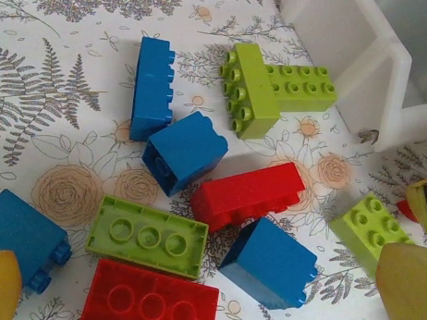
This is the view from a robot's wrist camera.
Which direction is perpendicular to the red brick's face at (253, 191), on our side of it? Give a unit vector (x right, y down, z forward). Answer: x=0.31, y=-0.38, z=-0.87
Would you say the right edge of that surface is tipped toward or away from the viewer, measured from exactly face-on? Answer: Away.
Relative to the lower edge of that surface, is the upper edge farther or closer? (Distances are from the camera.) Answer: Farther.
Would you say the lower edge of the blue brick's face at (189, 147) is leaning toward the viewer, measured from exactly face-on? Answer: Yes.
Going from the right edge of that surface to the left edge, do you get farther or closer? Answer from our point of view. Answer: Closer.
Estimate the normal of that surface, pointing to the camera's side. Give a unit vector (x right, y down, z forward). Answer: x=0.30, y=-0.39, z=-0.87
